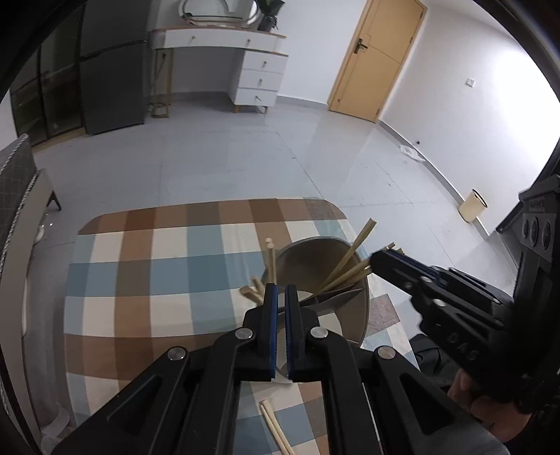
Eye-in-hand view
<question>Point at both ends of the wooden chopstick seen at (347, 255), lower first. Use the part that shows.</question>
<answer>(320, 289) and (373, 220)</answer>
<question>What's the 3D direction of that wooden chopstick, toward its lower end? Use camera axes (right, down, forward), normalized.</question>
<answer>(-0.44, 0.79, 0.43)</answer>
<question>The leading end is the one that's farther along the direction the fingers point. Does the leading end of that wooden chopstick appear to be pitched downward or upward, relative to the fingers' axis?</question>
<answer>Downward.</answer>
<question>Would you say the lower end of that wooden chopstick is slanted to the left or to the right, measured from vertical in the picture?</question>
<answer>To the left.</answer>
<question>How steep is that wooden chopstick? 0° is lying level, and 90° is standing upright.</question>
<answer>68°.</answer>
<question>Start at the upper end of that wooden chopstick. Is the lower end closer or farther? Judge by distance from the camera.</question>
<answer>Farther.</answer>
